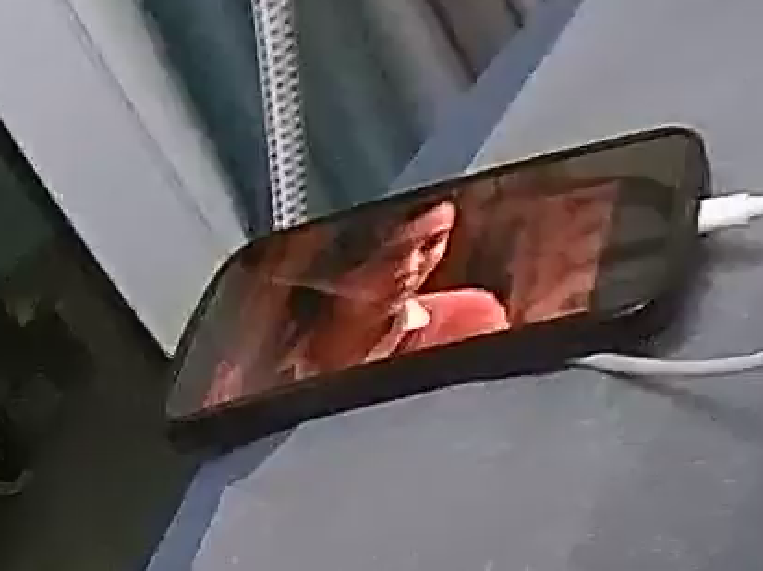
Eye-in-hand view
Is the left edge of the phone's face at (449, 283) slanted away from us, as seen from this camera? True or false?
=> True
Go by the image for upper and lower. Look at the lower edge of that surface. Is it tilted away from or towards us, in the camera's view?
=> Towards us
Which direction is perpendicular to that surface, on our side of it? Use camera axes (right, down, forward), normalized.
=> (-0.44, -0.72, -0.53)
